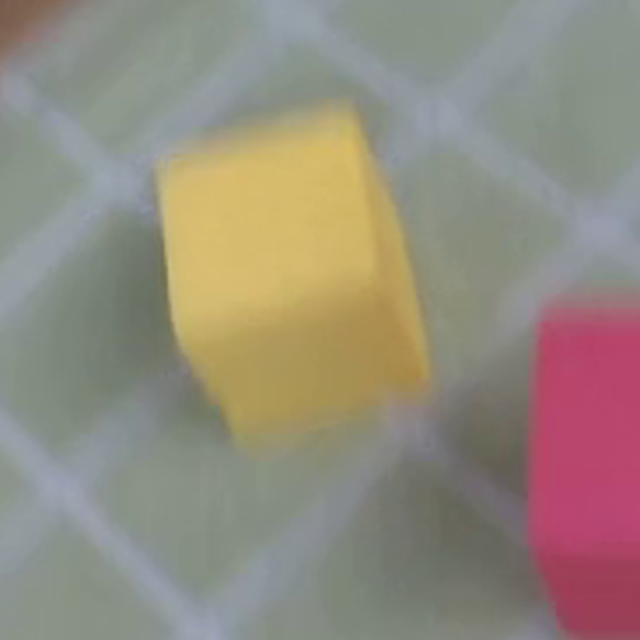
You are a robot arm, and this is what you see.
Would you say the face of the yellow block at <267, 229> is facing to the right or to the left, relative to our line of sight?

to the left

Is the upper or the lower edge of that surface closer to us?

the lower edge

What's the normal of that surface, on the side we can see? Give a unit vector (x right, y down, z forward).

x=-0.26, y=-0.48, z=-0.84

